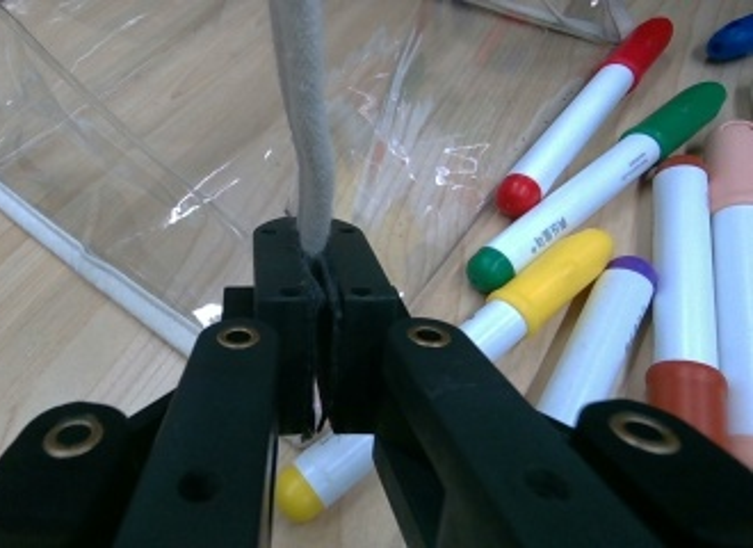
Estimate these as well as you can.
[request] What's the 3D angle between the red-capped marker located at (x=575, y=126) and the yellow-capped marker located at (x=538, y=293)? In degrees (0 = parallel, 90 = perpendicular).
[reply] 11°
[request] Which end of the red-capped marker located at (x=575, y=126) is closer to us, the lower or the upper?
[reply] lower
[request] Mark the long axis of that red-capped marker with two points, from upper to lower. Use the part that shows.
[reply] (x=666, y=18) and (x=503, y=212)
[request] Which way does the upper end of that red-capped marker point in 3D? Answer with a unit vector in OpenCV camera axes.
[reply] x=0.59, y=-0.65, z=0.48
